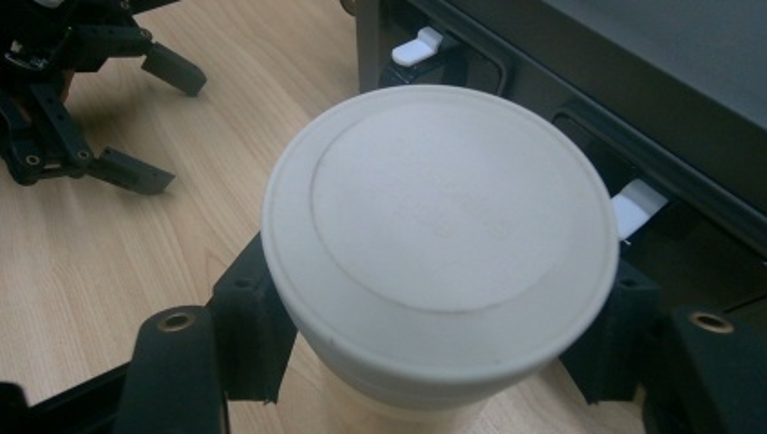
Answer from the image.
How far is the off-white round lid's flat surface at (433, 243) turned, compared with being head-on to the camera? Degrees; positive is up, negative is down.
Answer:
30
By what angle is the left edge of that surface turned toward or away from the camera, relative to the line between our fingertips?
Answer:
toward by 1 degree
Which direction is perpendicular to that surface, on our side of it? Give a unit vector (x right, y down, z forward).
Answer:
x=0.02, y=-0.54, z=-0.84
